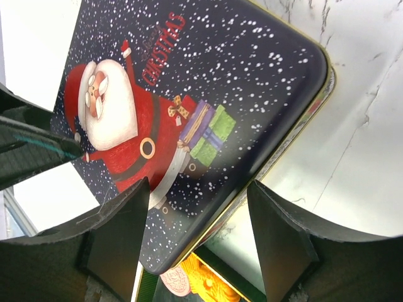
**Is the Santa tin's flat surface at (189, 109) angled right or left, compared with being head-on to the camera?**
left

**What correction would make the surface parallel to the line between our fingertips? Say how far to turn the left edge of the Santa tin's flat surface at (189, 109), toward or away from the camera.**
turn it toward the camera by 34 degrees

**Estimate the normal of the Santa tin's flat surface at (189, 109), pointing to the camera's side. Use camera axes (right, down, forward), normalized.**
(-0.55, 0.11, -0.83)

